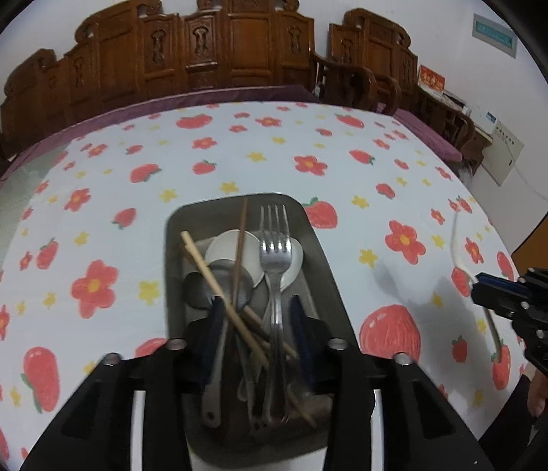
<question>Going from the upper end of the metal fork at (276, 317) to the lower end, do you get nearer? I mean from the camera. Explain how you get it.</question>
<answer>Ends: lower (273, 426); upper (275, 205)
Axis, upper to lower (right, down, forward): x=0.01, y=0.82, z=-0.57
Result: yes</answer>
